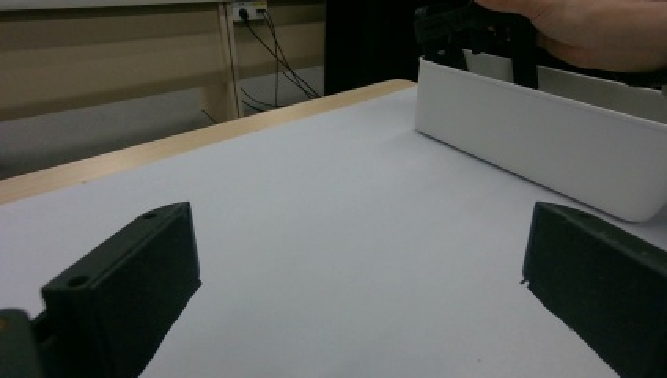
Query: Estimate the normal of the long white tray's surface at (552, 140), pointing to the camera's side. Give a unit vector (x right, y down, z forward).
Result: x=-0.75, y=0.40, z=-0.53
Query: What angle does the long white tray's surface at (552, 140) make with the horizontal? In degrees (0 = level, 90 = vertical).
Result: 86 deg
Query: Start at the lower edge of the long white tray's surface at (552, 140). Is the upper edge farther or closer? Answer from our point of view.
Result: closer
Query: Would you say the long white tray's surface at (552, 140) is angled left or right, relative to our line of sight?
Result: left
